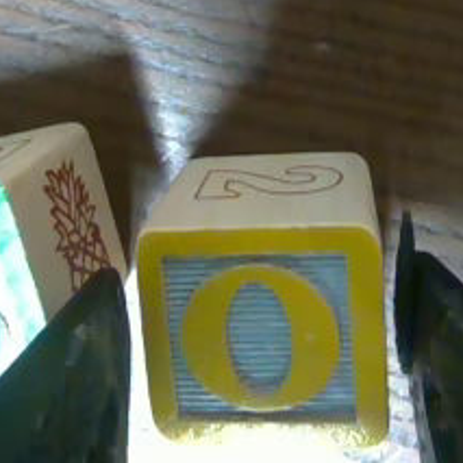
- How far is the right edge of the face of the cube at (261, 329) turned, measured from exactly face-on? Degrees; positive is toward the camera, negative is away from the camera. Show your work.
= Normal (right, down, forward): x=-0.11, y=0.32, z=-0.94
Result: 4
